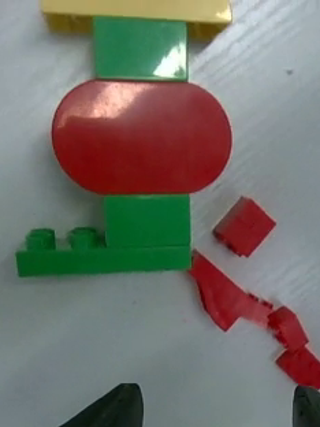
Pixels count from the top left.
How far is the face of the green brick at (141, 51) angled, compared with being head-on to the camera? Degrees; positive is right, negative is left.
6
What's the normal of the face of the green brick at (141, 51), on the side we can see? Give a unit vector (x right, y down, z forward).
x=0.13, y=0.08, z=-0.99
